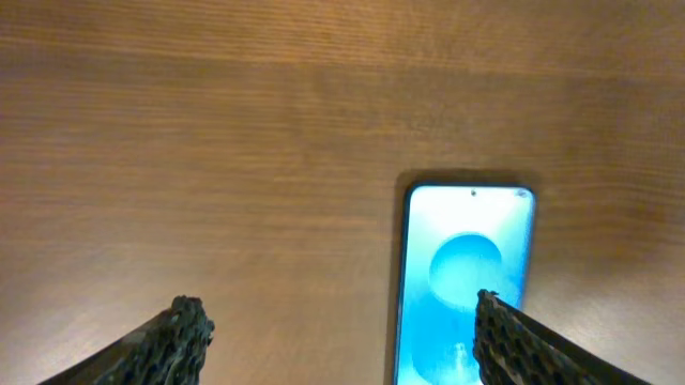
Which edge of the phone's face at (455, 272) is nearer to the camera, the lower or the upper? Upper.
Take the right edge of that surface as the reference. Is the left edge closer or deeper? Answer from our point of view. Closer.
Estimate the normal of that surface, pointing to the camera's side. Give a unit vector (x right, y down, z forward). (0.09, 0.19, -0.98)
